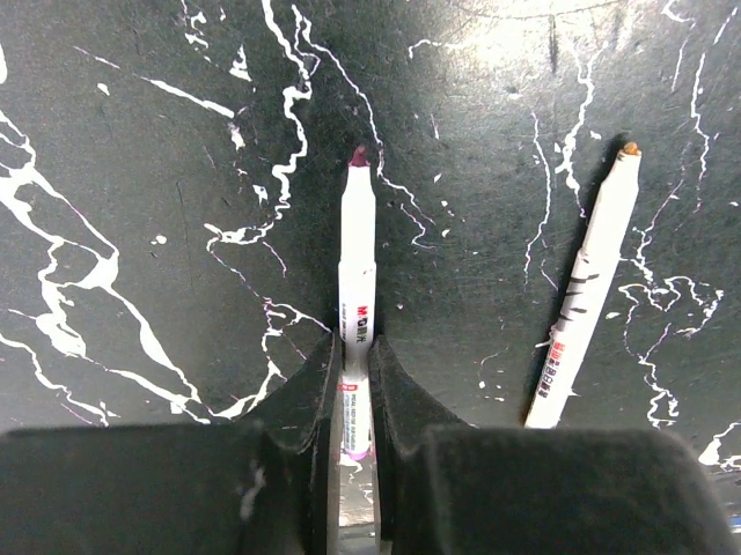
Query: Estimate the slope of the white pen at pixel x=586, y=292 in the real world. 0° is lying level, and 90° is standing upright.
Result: 2°
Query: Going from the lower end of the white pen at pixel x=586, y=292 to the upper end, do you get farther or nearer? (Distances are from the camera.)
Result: nearer
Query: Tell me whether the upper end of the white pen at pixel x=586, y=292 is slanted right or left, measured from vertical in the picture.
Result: right
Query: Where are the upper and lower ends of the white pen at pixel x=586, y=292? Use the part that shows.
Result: x=635, y=142 and x=538, y=431
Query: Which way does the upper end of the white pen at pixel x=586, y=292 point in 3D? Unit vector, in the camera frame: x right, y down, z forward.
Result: [-0.05, -0.77, -0.64]
